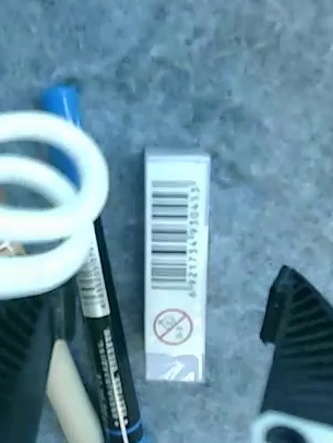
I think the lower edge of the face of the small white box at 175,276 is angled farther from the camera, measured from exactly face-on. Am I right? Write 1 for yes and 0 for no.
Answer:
1
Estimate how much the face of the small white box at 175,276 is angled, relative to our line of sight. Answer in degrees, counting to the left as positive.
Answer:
-4
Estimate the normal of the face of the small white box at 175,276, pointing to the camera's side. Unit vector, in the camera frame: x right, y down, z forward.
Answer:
[0.06, 0.31, -0.95]
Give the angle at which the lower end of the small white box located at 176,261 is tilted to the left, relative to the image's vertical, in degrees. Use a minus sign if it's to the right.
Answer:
0
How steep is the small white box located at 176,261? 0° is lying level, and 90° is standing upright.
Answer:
1°
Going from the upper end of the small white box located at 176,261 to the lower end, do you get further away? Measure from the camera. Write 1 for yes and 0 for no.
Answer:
1
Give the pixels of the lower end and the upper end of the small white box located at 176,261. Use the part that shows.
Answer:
175,383 and 177,149
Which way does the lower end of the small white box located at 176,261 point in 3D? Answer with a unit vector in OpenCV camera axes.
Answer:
[-0.01, 0.95, 0.31]
